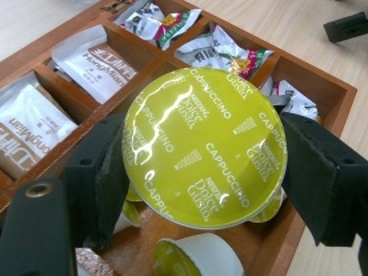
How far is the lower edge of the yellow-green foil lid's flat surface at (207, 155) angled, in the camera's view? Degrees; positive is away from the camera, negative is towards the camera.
-7
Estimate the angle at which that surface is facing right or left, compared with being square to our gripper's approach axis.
left by 1 degree
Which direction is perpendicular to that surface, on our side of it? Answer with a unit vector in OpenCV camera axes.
(0.01, -0.19, -0.98)
